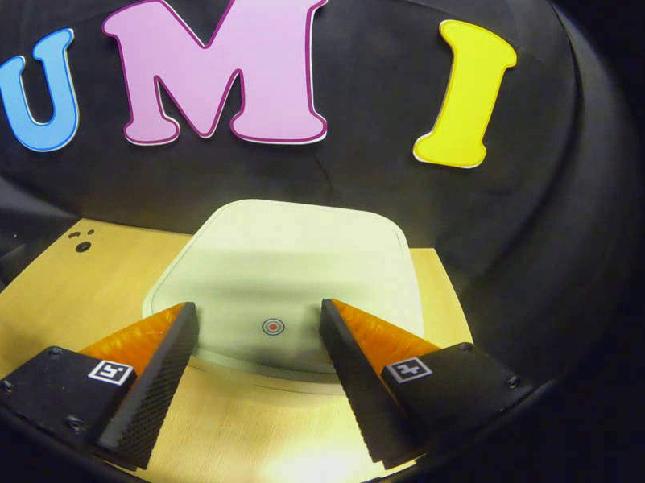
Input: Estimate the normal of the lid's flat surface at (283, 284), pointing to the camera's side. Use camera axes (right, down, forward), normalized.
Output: [0.09, -0.76, -0.64]
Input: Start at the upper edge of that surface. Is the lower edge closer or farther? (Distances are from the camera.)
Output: Closer.
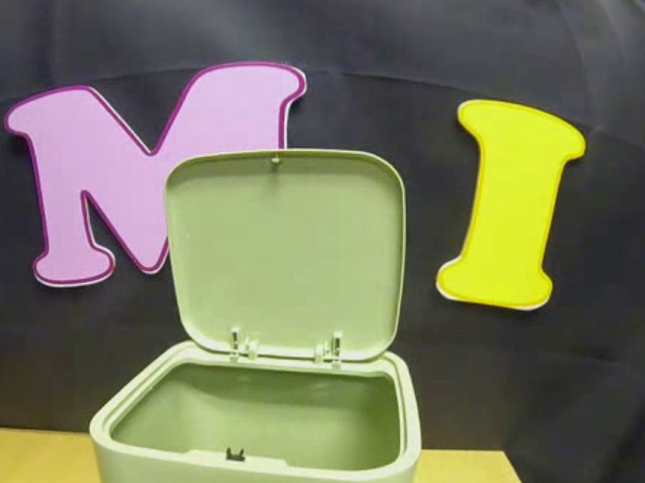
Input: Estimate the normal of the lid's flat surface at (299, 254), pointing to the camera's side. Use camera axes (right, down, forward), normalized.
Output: [-0.10, 0.11, -0.99]
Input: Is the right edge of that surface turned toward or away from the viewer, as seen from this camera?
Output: Toward the viewer.
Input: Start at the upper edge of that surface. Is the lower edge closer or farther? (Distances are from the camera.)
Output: Farther.
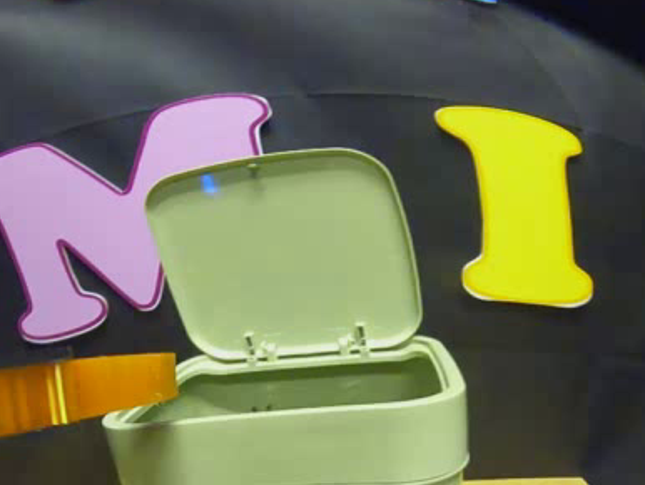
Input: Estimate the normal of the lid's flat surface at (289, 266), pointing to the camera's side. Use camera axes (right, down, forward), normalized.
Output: [-0.12, -0.01, -0.99]
